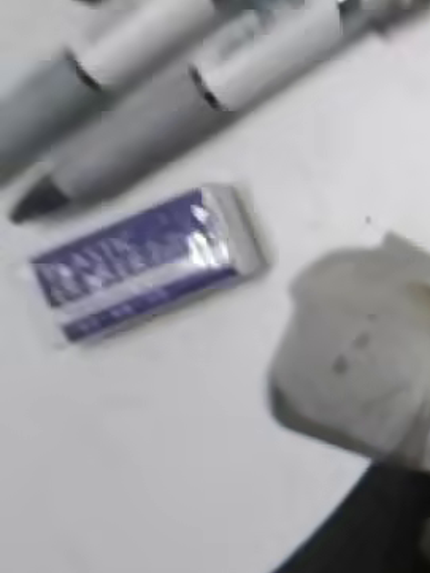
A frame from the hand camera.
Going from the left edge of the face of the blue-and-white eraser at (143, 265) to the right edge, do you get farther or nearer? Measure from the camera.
nearer
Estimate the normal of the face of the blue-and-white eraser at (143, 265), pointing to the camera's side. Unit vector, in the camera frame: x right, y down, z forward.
[-0.43, 0.17, -0.89]
